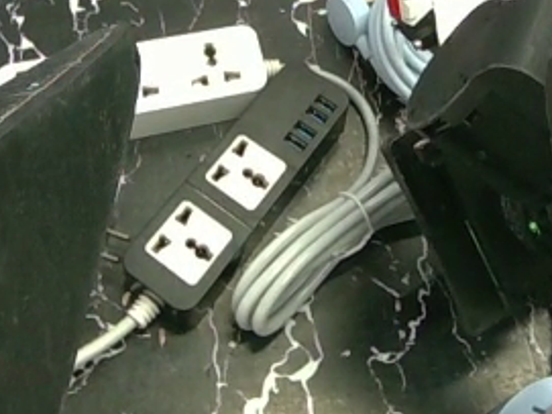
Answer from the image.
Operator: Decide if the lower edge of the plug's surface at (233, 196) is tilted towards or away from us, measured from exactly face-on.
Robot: towards us
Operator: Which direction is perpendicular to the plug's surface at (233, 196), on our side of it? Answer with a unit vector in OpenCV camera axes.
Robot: (0.04, -0.38, -0.93)
